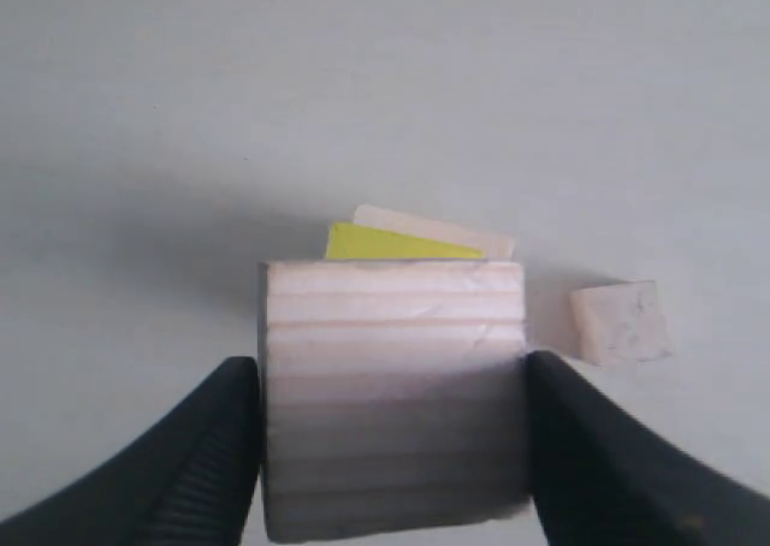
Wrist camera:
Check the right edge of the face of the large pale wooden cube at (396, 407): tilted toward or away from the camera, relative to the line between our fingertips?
Away.
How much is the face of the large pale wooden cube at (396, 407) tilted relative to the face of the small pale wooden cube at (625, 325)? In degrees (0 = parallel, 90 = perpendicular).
19 deg.
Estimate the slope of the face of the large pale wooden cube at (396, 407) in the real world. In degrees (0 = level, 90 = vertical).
20 deg.
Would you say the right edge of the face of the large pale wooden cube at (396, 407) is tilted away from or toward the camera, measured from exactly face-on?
Away.
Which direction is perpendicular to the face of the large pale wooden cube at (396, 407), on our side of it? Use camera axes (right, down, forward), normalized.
(0.19, -0.05, -0.98)
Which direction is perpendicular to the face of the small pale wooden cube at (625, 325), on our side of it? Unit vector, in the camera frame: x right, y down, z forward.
(-0.15, -0.06, -0.99)
